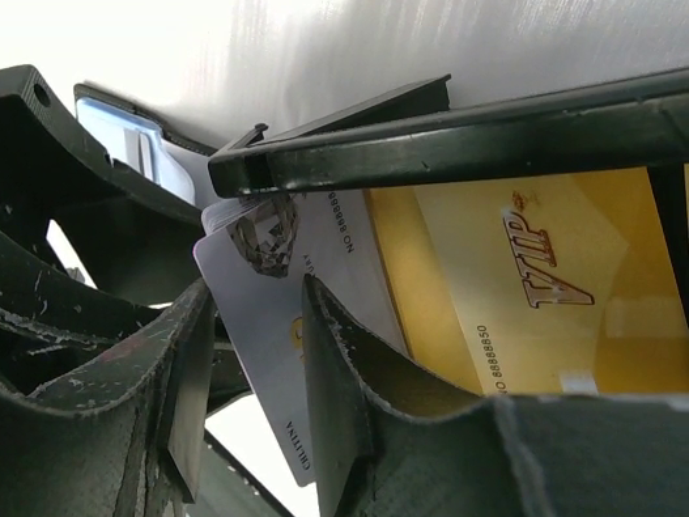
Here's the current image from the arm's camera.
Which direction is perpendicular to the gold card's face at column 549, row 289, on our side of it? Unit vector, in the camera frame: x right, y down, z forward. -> (-0.49, 0.46, -0.74)
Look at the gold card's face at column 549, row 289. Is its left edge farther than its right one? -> Yes.
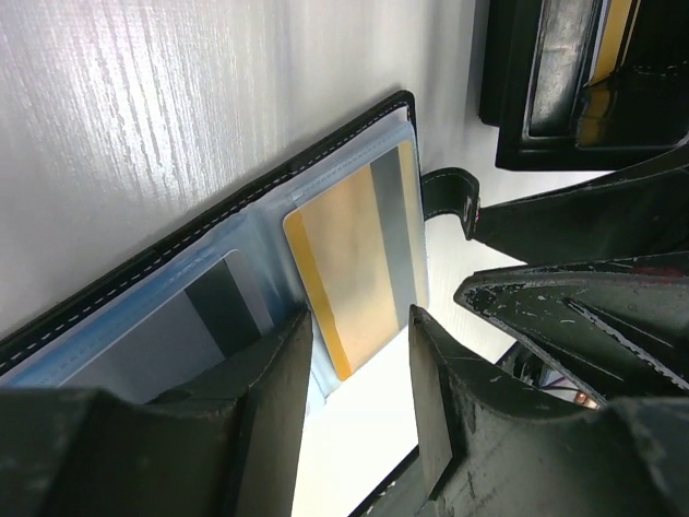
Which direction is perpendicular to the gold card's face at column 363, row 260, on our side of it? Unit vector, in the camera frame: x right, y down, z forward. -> (0.69, 0.33, -0.64)
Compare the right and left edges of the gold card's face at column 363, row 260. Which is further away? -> The right edge.
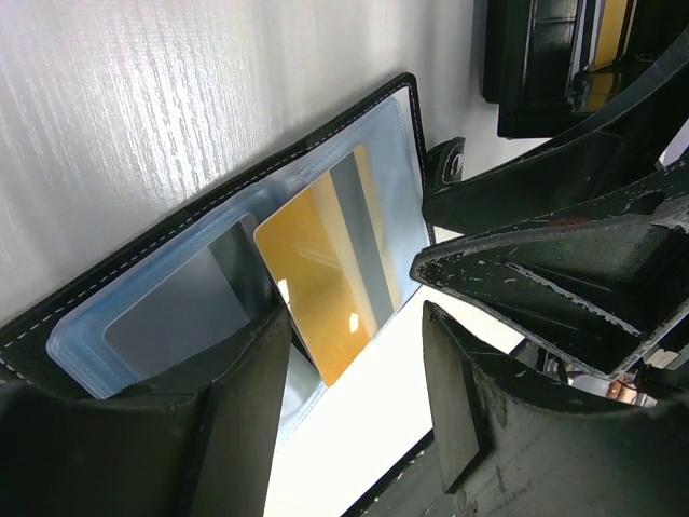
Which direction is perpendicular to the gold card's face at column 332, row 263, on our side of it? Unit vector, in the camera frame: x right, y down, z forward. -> (0.75, 0.24, -0.62)
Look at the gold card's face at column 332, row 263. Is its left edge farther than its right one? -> No.
